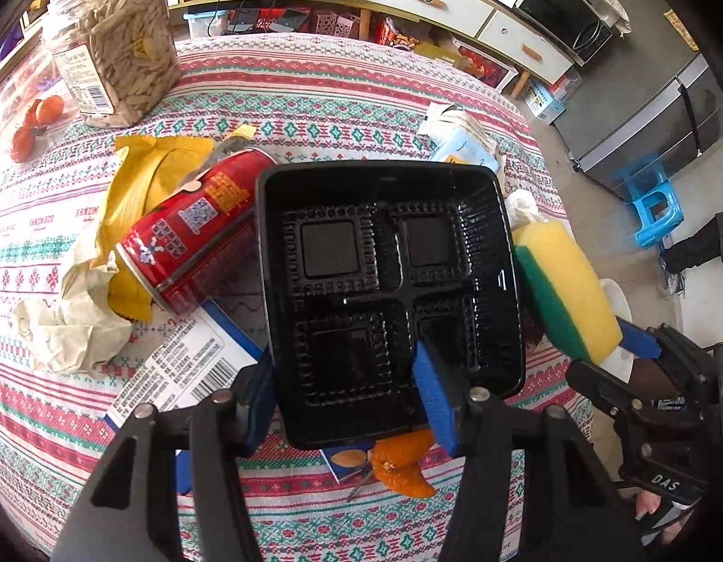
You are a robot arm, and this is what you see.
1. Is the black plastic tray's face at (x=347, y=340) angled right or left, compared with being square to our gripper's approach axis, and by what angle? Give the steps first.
Normal (right, down, forward): [0.17, -0.08, -0.98]
Fingers: [-0.05, -0.29, 0.95]
Result: Right by 7 deg
